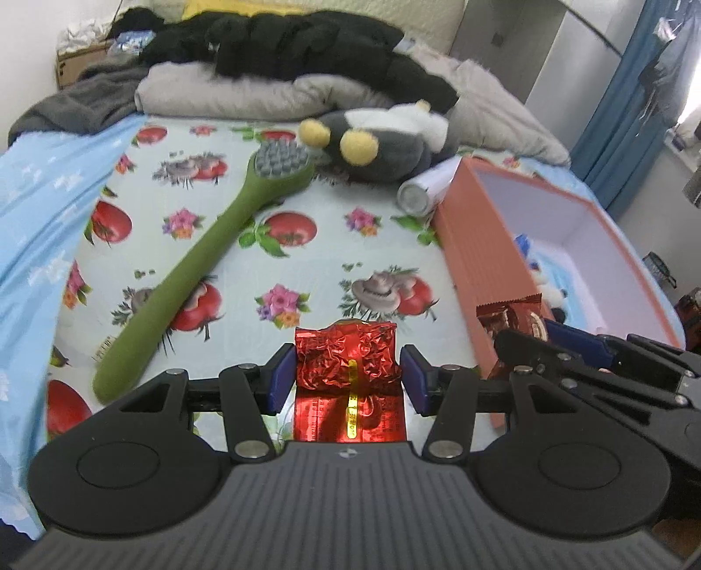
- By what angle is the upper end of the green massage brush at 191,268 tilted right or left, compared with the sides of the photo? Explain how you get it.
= Ends: upper 301,145; lower 101,402
Result: right by 38 degrees
